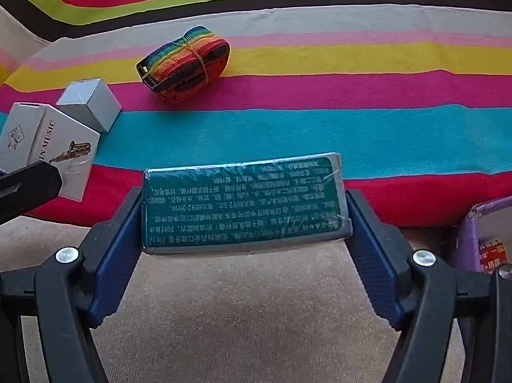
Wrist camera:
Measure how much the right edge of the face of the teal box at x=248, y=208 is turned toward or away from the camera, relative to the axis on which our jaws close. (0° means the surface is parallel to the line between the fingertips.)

0 deg

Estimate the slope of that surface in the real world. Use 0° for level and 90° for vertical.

23 deg

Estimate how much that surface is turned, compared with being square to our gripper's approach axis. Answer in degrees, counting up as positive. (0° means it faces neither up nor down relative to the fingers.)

39

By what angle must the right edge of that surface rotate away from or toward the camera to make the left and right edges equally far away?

turn it 1 deg toward the camera

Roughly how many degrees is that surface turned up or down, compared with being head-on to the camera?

7 deg up

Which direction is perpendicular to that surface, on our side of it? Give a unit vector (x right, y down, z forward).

(0.04, -0.17, -0.99)

